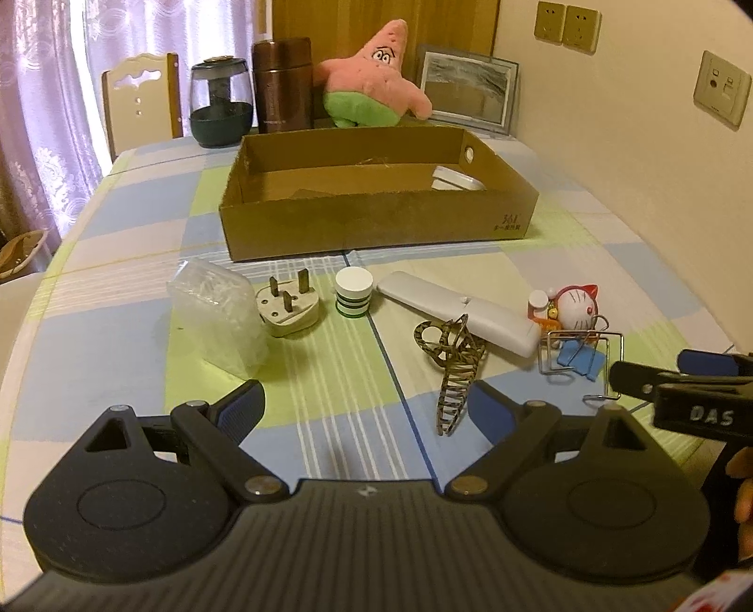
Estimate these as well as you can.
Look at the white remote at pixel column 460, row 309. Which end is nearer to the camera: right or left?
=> Right
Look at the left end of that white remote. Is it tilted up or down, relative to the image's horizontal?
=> Up
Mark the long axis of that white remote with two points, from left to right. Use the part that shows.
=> column 380, row 277 and column 539, row 342
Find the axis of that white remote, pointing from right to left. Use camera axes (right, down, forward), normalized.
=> (-0.79, -0.35, 0.50)
